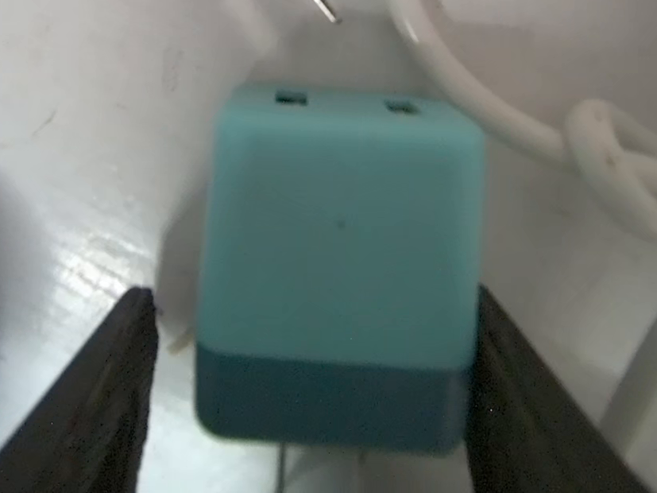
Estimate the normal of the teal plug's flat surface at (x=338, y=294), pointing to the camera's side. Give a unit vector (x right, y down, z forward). x=0.03, y=0.38, z=-0.93
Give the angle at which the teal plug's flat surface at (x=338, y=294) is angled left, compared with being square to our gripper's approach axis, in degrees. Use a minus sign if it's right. 2
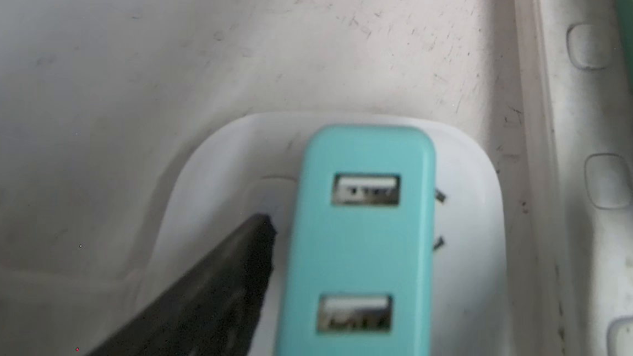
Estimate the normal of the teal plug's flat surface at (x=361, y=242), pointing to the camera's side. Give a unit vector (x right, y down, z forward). x=-0.25, y=-0.02, z=-0.97
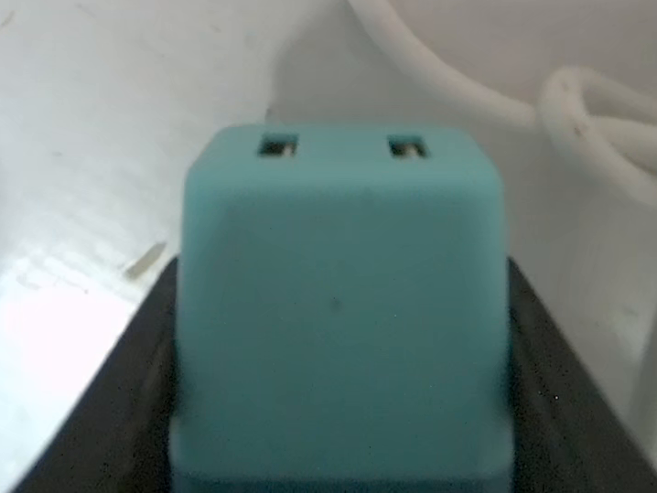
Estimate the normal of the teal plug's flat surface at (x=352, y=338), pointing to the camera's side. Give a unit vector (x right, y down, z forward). x=0.01, y=0.32, z=-0.95
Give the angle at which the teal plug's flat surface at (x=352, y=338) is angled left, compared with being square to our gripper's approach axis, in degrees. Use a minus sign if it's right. -1
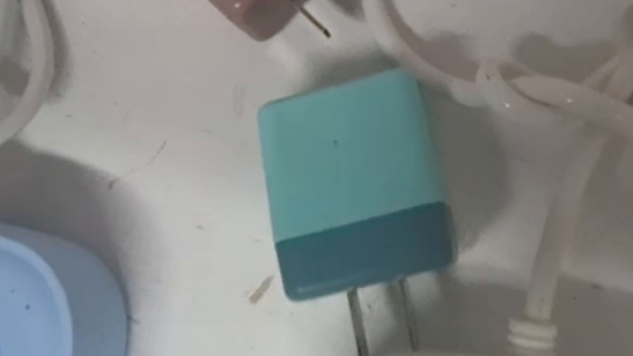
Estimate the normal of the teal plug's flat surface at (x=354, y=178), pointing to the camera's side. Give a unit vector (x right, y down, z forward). x=-0.23, y=-0.10, z=-0.97
